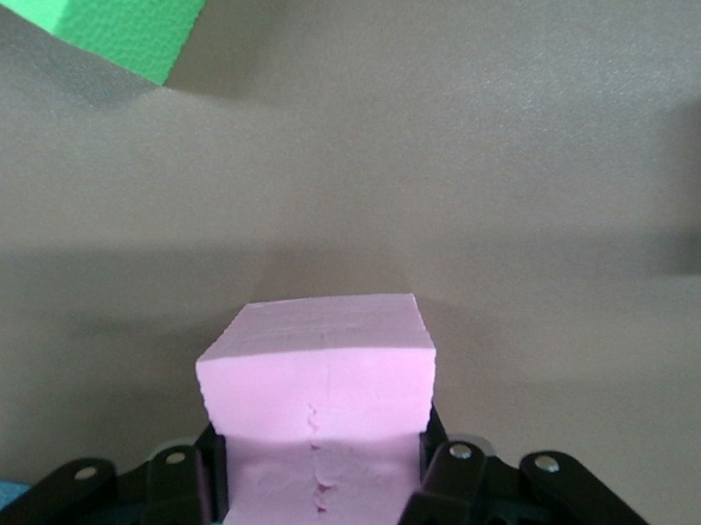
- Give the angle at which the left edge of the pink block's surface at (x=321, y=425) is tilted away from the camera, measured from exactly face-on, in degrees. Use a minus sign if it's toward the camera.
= 5
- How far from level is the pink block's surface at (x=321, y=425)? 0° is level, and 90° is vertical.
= 1°
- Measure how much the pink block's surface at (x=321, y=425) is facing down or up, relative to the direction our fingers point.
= down by 2°
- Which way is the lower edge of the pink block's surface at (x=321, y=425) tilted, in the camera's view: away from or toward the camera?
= away
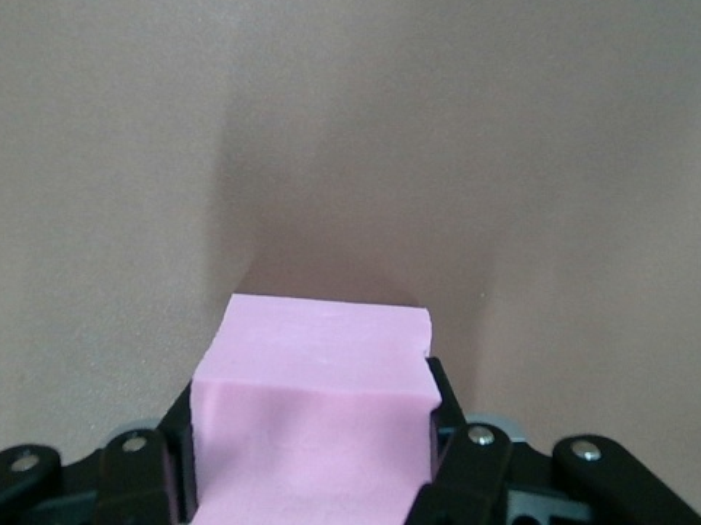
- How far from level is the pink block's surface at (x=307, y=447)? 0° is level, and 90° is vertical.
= 7°
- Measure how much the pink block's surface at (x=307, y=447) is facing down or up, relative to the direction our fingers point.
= up by 7°
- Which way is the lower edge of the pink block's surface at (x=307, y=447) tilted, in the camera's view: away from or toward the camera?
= away
